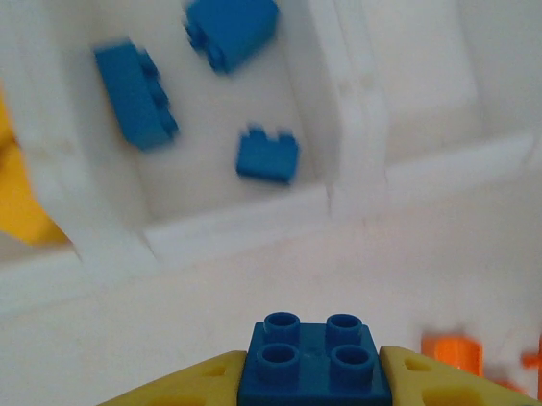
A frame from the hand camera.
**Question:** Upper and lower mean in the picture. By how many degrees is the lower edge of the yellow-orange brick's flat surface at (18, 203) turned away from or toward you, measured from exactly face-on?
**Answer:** 0 deg

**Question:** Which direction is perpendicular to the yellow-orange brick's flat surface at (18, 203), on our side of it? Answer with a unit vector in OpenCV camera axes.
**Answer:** x=0.10, y=-0.01, z=-1.00

